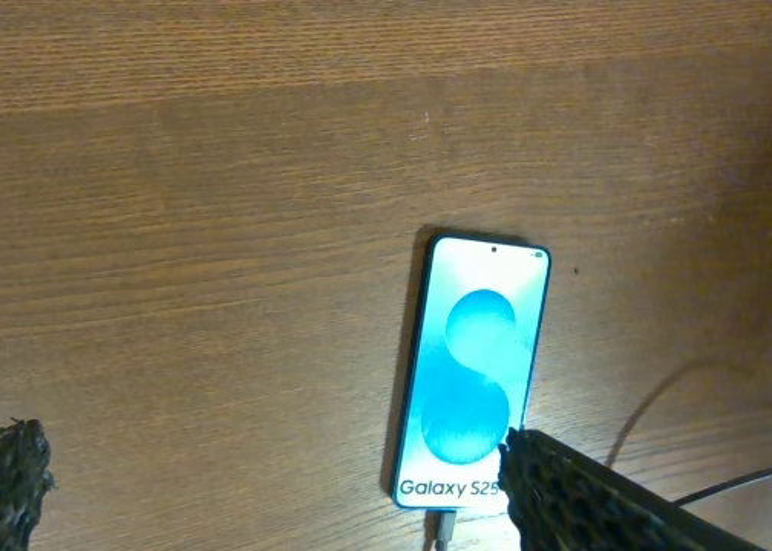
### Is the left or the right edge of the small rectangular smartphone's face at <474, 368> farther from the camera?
right

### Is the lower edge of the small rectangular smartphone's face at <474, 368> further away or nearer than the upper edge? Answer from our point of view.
further away

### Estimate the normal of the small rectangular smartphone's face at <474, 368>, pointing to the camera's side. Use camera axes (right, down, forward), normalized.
[0.37, 0.11, -0.92]

